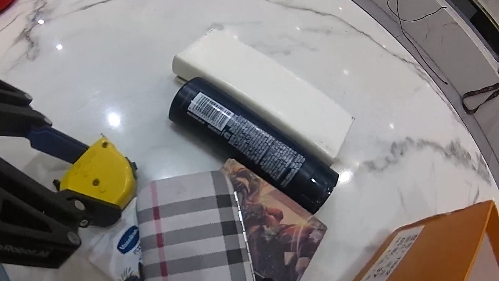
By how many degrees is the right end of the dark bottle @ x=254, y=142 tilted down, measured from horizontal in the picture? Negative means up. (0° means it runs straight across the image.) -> 37
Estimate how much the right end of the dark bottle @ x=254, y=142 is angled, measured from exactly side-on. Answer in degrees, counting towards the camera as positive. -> 6
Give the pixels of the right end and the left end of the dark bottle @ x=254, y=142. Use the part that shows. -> x=326, y=199 and x=178, y=90
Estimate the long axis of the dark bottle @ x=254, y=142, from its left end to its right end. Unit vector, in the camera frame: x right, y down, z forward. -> (0.80, 0.59, -0.11)
